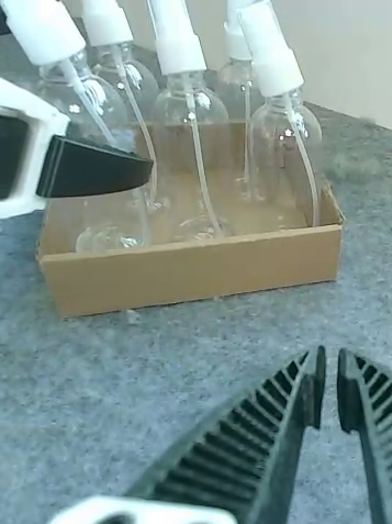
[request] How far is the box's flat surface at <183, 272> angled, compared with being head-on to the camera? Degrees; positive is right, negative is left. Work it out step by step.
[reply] Normal (right, down, forward): [0.07, 0.66, -0.75]
Result: 5
